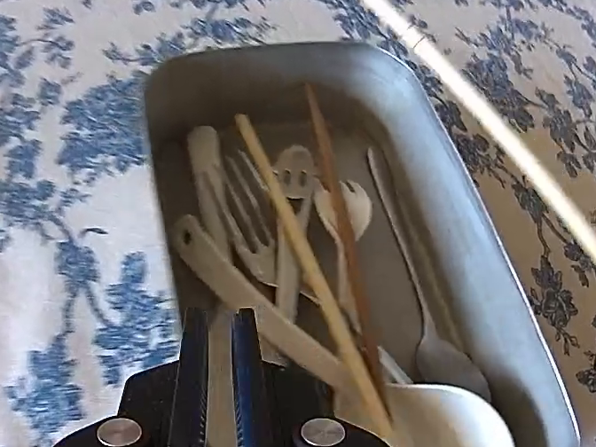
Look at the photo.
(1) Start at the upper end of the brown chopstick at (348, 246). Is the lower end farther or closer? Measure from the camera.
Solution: closer
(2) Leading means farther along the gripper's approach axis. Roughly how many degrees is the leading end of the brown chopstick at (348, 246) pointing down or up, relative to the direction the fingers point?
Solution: 44 degrees up
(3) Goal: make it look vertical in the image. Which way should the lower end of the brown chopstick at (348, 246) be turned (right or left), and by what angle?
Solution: turn it 13 degrees left
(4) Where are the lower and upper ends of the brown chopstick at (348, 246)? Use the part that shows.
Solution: (381, 411) and (307, 83)
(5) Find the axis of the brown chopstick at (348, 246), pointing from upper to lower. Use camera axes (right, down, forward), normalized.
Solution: [0.17, 0.89, -0.43]
